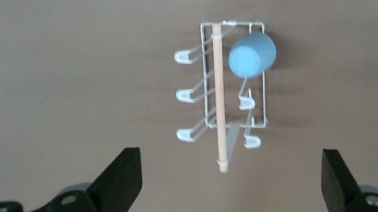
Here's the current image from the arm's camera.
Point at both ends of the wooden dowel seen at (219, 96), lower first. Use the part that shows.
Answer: (223, 172) and (216, 24)
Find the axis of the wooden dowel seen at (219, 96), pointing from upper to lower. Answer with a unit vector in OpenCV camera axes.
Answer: [0.08, 0.94, 0.33]
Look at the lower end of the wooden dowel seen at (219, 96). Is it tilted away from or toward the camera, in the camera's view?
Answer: Away.
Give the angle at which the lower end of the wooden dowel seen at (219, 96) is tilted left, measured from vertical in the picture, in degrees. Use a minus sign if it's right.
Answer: -3
